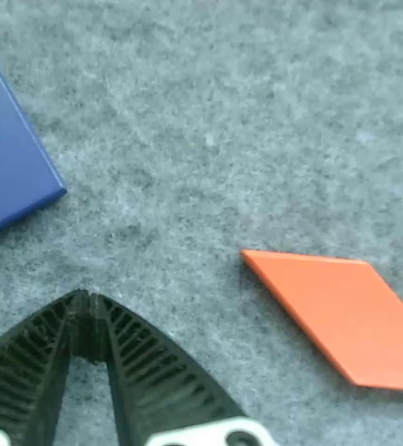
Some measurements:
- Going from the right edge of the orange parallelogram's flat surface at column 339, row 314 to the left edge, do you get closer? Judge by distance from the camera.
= Yes
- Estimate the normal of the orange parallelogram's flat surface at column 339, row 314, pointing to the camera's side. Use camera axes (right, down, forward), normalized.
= (0.19, -0.07, -0.98)
